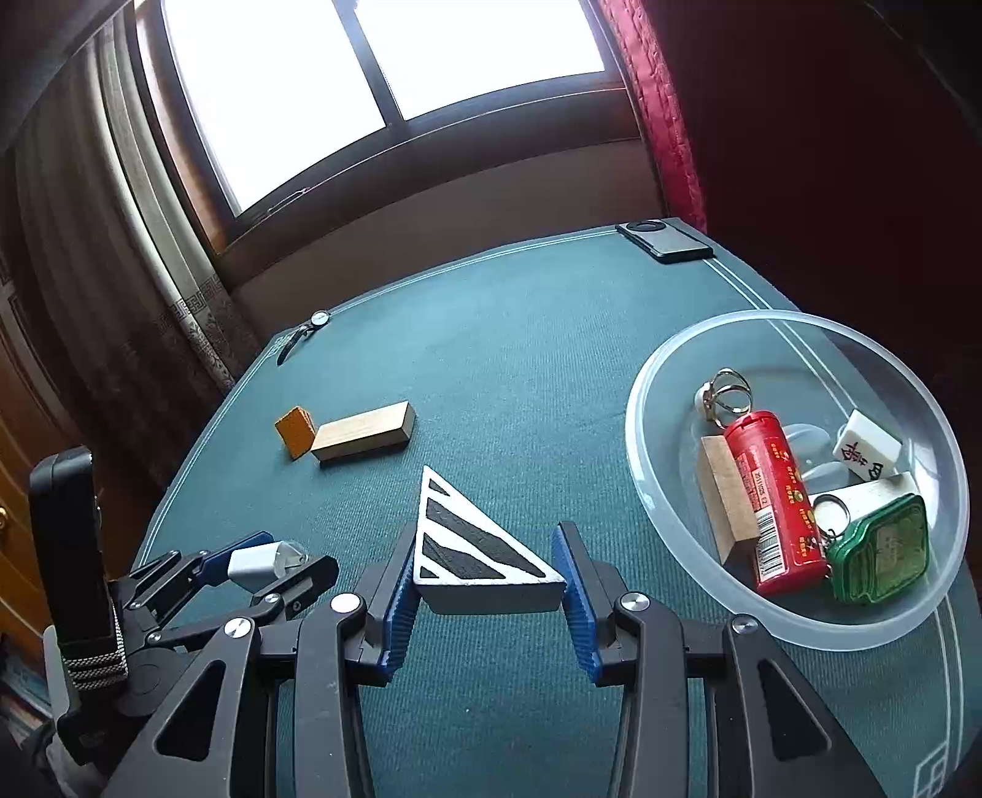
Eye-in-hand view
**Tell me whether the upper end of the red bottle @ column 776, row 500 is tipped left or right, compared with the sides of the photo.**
Left.

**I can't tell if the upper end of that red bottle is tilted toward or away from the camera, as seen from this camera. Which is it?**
Away from the camera.

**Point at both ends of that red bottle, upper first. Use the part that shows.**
column 750, row 412 and column 792, row 590

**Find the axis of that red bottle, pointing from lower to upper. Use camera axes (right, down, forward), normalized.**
(0.17, -0.71, 0.69)

